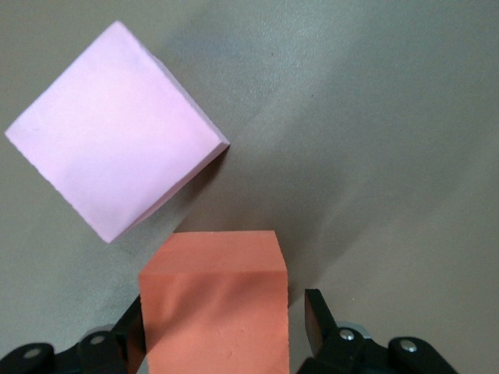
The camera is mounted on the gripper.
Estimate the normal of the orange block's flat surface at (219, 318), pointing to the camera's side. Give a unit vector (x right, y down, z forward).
[-0.01, 0.15, -0.99]
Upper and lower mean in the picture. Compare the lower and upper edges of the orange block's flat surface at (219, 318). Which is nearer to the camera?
The upper edge
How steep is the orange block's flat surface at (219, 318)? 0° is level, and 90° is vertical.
1°
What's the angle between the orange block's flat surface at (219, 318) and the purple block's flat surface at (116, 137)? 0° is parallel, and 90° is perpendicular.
0°
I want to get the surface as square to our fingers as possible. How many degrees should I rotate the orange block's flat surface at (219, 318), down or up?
Turn it up by 2°
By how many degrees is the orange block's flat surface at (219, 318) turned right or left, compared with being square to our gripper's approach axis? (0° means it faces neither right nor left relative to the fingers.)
Left by 1°
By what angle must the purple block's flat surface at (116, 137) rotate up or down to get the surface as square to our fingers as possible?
Turn it up by 2°
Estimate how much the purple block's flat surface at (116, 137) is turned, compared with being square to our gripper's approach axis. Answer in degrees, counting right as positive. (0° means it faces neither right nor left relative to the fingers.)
-1
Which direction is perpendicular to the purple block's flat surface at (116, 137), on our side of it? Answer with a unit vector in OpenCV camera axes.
[-0.01, 0.15, -0.99]
